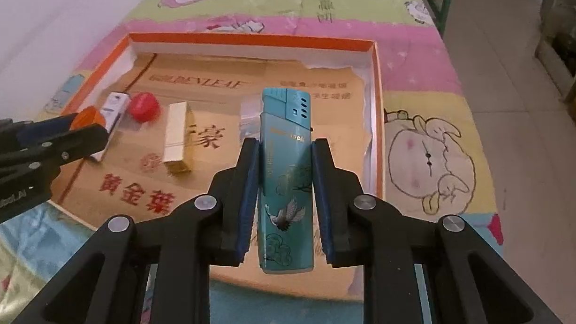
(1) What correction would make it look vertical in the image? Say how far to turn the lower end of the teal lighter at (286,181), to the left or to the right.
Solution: turn it 1 degree right
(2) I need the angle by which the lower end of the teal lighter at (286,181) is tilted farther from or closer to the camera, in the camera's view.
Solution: 4 degrees closer
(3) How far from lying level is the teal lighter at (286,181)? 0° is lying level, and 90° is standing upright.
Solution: 24 degrees
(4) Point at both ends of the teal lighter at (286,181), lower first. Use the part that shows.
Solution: (285,274) and (287,87)
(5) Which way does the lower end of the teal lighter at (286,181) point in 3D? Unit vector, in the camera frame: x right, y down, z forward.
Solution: [-0.01, 0.99, -0.13]
